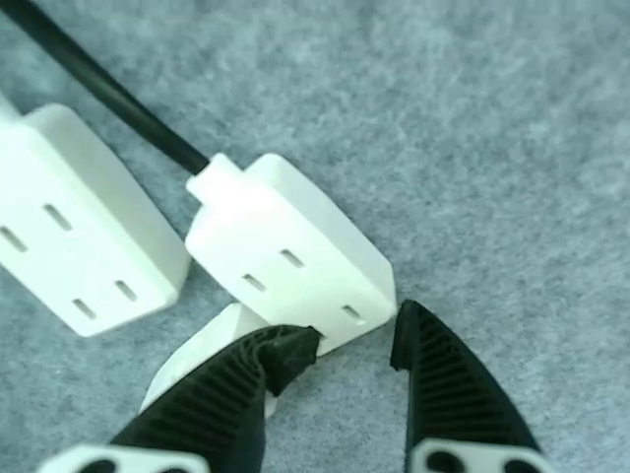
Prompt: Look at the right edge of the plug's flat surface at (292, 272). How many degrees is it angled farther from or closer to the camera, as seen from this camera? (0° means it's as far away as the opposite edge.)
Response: Closer to the camera by 6 deg.

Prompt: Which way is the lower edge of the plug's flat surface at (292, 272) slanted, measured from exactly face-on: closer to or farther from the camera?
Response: Farther from the camera.

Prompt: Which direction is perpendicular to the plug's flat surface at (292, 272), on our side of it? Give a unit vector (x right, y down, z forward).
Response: [-0.04, 0.53, -0.84]

